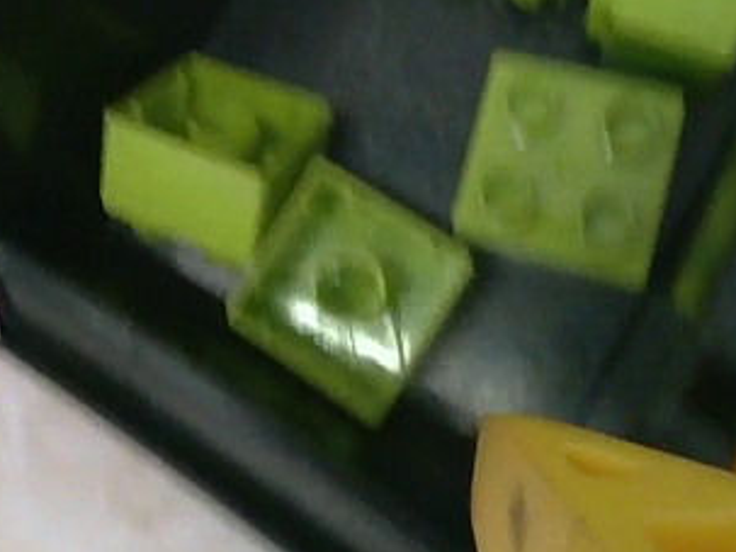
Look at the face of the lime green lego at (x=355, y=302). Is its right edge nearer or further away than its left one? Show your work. Normal (right, down, forward): (-0.20, -0.11, -0.97)
Result: nearer
